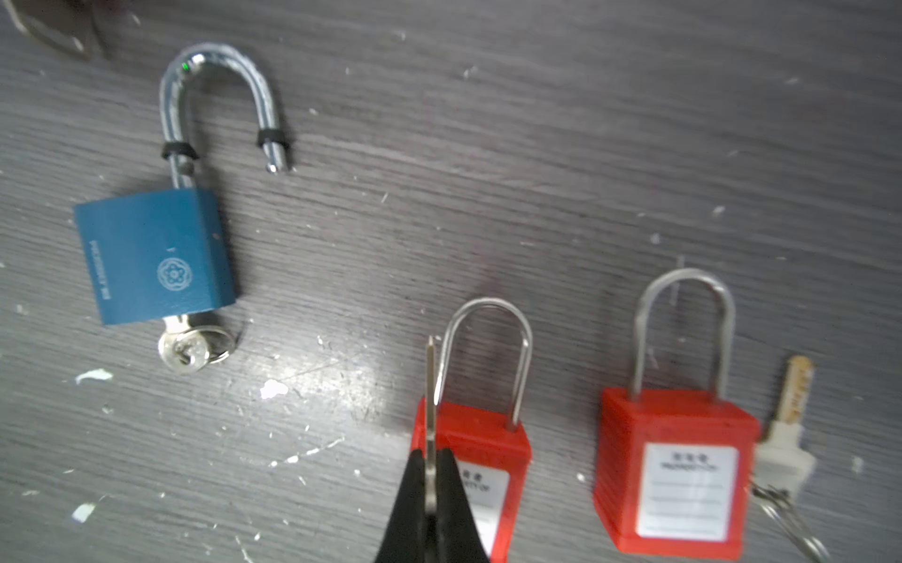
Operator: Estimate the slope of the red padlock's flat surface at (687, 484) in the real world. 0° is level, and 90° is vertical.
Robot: 1 deg
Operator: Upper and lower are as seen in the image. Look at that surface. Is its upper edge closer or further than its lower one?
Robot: closer
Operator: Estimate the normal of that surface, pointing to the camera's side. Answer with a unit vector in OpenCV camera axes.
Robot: x=-0.01, y=0.13, z=-0.99
